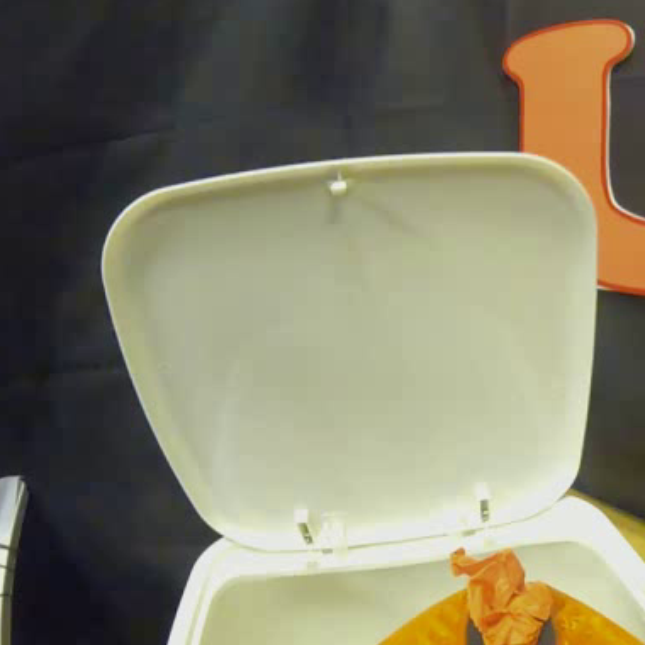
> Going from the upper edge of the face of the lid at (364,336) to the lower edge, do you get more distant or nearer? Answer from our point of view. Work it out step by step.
Normal (right, down, forward): x=0.00, y=0.36, z=-0.93
Result: more distant
